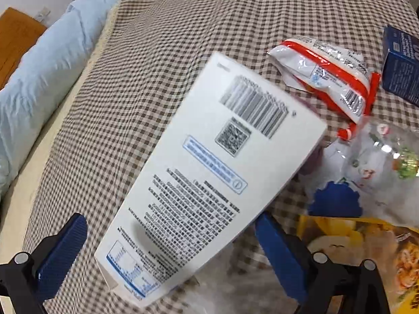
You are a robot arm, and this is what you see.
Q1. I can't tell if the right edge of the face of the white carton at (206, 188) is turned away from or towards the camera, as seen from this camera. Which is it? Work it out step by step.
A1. Normal (right, down, forward): (-0.35, 0.11, -0.93)
Result: Towards

